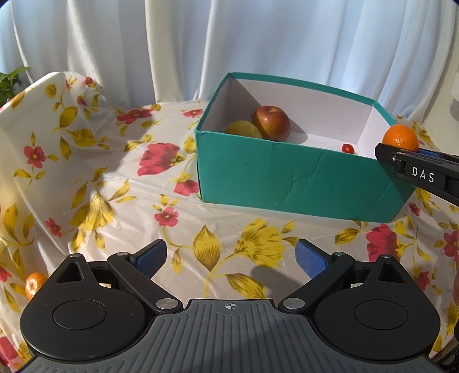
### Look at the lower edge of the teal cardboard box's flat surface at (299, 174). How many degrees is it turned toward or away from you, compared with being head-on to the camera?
44 deg away.

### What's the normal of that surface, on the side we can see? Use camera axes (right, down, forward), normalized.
x=-0.15, y=0.74, z=-0.66

